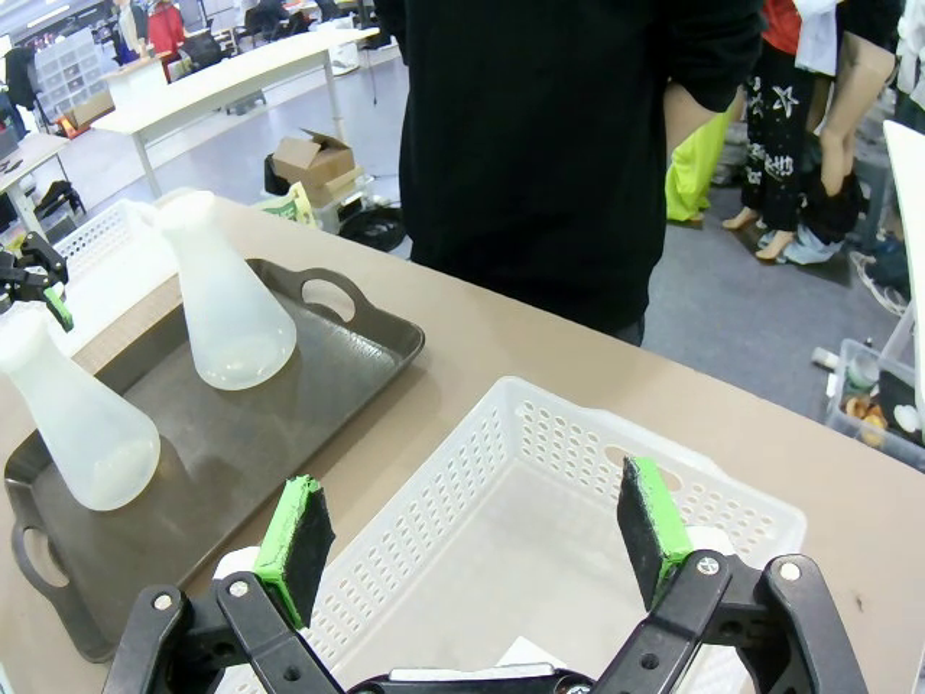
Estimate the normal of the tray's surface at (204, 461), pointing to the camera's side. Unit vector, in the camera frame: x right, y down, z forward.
[-0.10, -0.71, -0.70]
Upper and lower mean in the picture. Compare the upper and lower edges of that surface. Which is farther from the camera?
Upper.
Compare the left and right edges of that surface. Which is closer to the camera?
Right.
